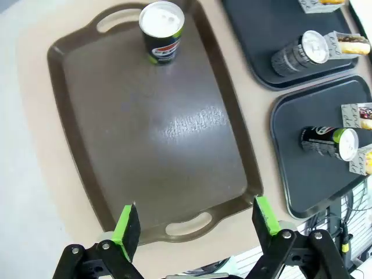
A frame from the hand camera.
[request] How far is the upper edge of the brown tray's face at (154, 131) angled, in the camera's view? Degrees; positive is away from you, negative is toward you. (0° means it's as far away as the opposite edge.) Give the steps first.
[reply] Normal (right, down, forward): x=0.11, y=0.07, z=-0.99
Result: -2
